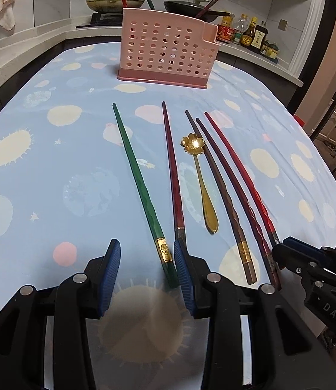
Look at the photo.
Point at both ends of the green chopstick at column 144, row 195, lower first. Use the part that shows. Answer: column 175, row 287 and column 113, row 103
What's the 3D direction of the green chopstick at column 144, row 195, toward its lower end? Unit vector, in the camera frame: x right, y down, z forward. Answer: (0.34, 0.82, -0.45)
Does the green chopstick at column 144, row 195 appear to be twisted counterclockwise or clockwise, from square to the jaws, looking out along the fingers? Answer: CCW
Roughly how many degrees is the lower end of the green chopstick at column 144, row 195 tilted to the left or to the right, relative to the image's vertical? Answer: Right by 19°
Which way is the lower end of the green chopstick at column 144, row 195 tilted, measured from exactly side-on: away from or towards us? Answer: Towards
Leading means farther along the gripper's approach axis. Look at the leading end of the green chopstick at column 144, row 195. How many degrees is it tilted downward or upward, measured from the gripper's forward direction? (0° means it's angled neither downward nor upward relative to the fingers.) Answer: Up by 44°
